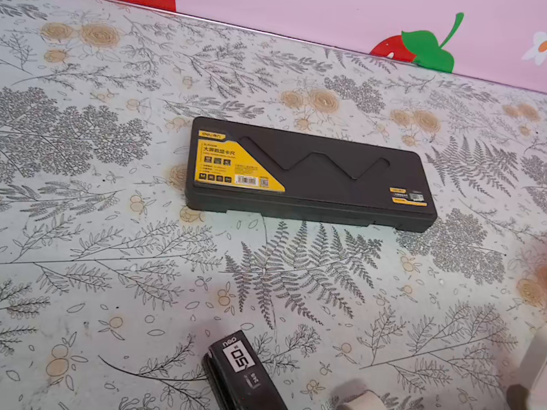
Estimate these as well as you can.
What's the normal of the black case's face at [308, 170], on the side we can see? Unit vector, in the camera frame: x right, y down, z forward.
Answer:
(0.20, -0.59, -0.78)
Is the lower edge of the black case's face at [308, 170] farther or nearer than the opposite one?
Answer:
Nearer.
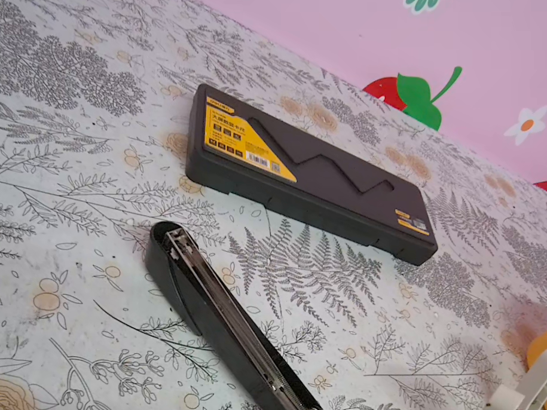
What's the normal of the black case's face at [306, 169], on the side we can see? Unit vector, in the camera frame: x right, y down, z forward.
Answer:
(0.45, -0.67, -0.59)
